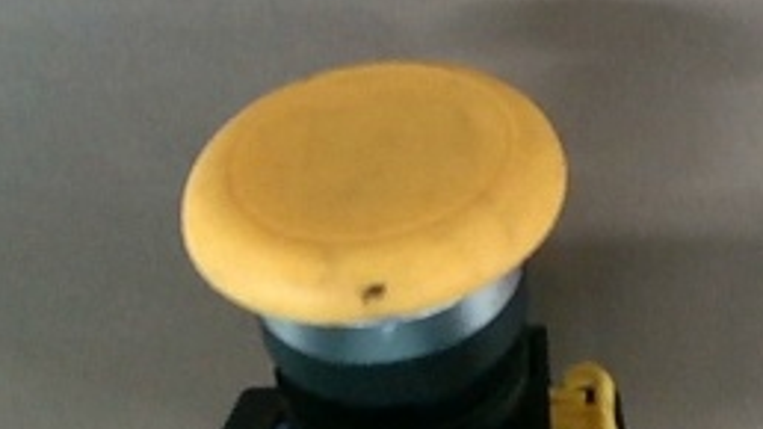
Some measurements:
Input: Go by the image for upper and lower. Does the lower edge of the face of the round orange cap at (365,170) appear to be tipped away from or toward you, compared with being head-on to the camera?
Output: Toward
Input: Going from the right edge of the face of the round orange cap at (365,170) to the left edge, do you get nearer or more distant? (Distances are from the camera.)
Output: More distant
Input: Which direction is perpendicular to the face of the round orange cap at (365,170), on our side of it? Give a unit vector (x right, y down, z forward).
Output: (-0.18, -0.71, -0.69)
